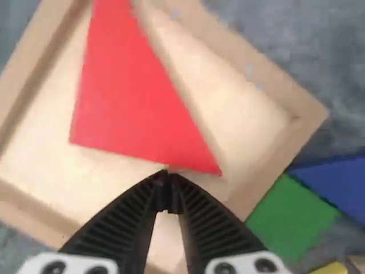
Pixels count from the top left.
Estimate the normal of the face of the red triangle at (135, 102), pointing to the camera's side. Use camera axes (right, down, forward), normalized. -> [0.09, 0.16, -0.98]
